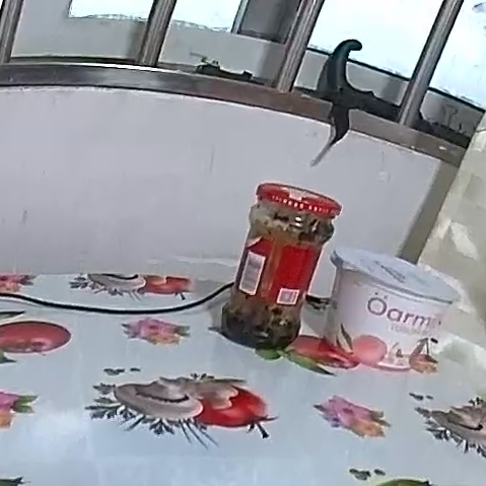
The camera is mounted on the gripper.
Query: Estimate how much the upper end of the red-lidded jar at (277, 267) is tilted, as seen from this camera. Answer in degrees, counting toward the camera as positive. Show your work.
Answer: Ends: upper (303, 189); lower (253, 347)
Axis, lower to upper (right, down, forward): [0.24, -0.94, -0.23]
Result: 15
